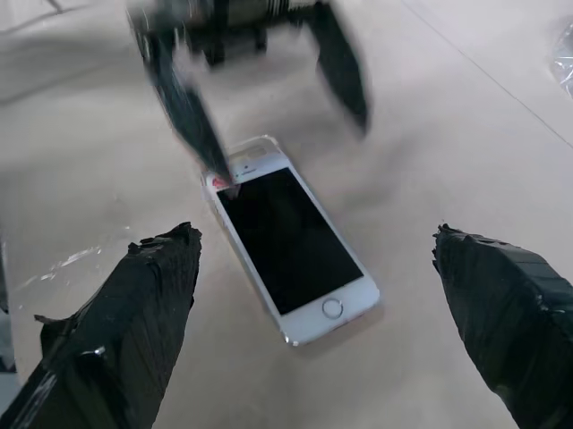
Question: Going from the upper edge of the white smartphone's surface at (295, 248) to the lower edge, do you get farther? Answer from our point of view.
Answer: Nope.

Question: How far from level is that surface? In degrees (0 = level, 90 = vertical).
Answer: 2°.

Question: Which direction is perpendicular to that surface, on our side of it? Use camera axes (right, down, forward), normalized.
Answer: x=0.03, y=-0.52, z=-0.85

